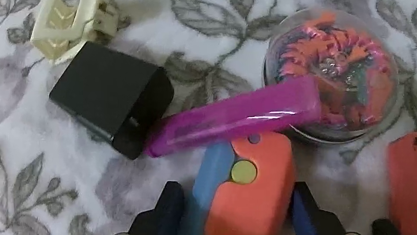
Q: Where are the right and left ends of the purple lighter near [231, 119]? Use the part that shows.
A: [319, 96] and [143, 142]
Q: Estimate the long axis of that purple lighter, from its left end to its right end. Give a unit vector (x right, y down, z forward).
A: x=0.87, y=-0.24, z=-0.43
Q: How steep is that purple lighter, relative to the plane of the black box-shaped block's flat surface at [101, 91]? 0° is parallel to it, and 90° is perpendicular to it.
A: 21 deg
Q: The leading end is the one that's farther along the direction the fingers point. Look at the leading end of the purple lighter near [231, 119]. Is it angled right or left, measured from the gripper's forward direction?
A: left
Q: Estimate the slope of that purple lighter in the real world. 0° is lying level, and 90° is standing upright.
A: 26 deg
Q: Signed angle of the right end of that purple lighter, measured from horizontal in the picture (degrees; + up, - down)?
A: 15
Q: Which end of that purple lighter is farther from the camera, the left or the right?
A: the left end
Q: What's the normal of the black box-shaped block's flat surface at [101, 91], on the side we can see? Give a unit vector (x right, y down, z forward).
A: x=-0.14, y=-0.38, z=-0.91
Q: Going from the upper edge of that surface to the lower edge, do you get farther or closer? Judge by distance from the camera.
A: closer
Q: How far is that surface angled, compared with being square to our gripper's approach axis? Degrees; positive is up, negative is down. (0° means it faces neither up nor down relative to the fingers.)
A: 38
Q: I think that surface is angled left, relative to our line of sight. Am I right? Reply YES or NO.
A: YES
